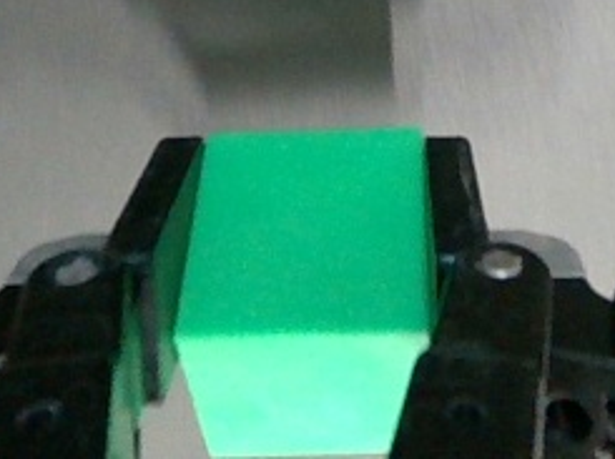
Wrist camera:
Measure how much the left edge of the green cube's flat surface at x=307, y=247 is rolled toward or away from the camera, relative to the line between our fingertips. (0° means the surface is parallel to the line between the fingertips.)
Toward the camera by 2°.
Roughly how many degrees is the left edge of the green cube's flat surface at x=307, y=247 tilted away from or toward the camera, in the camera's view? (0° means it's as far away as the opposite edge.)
Away from the camera by 2°.
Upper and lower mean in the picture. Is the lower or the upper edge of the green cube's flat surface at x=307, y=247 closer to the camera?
The lower edge.
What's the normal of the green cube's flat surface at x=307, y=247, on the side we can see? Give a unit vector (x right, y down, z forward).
[-0.03, -0.59, -0.80]
